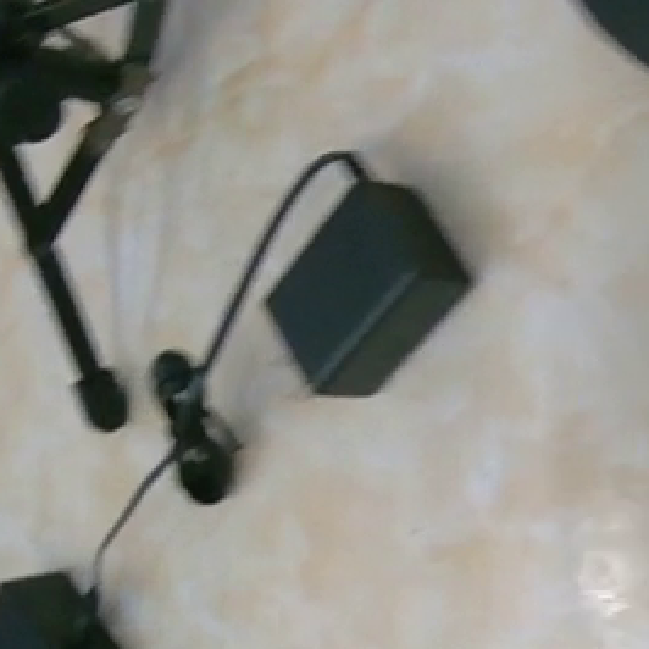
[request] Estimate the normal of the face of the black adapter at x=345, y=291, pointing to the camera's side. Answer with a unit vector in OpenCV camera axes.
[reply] [-0.70, -0.07, -0.71]
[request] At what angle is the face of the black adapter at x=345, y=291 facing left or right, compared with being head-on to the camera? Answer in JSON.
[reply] {"direction": "left", "degrees": 43}
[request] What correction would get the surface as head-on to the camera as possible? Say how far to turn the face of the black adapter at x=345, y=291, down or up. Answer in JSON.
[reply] {"turn": "down", "degrees": 7}
